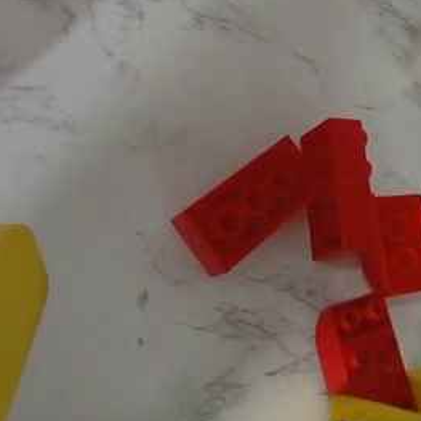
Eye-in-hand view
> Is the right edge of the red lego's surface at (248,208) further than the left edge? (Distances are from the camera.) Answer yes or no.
yes
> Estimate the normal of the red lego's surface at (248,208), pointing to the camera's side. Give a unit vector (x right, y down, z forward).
x=0.40, y=-0.10, z=-0.91
